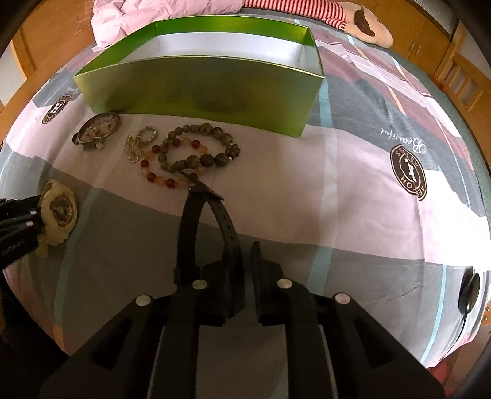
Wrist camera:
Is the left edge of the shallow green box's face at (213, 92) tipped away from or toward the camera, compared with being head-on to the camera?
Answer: away
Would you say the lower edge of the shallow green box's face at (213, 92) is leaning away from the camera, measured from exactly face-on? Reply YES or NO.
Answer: YES
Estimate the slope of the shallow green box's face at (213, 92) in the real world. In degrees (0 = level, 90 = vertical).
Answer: 90°
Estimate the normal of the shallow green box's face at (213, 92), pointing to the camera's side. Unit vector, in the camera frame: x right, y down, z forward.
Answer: x=-0.21, y=0.89, z=-0.40
